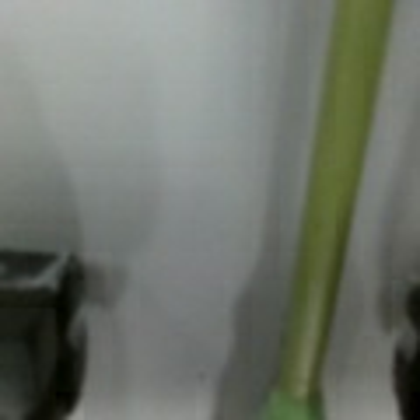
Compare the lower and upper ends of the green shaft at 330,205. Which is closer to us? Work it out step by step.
Ends: upper 367,0; lower 297,397
Axis, lower to upper (right, down, forward): (0.10, -0.95, -0.29)
Result: the upper end
